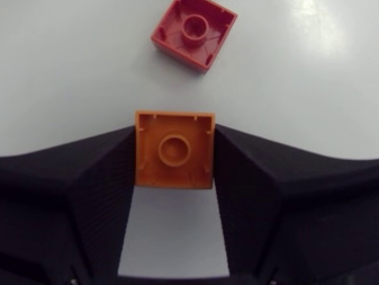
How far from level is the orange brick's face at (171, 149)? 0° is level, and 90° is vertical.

2 deg.

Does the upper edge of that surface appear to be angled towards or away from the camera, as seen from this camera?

Towards.

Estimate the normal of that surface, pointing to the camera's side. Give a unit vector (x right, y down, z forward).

[0.03, 0.16, -0.99]

